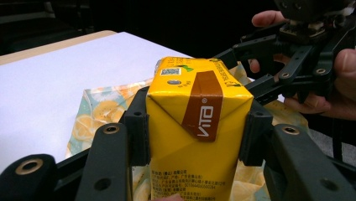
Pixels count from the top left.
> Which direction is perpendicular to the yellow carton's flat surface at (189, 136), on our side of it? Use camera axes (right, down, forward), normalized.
x=-0.03, y=0.43, z=-0.90
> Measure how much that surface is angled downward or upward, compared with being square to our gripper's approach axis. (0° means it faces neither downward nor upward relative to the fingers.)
down by 7°
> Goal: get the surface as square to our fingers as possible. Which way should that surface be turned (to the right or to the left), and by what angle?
turn it right by 2°
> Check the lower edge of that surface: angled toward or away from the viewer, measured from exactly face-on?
away
